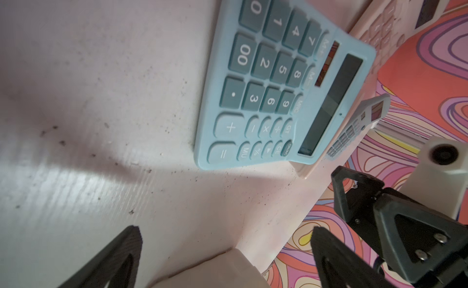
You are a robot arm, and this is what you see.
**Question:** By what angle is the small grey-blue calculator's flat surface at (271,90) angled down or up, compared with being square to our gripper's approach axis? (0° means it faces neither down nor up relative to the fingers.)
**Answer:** 9 degrees down

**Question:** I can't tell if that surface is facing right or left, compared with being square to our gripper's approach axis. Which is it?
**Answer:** right

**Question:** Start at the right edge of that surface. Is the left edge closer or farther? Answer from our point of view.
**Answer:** closer

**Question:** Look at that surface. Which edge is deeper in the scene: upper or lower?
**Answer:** the lower edge

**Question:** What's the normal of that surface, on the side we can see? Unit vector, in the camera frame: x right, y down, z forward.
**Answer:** x=0.48, y=0.51, z=-0.71

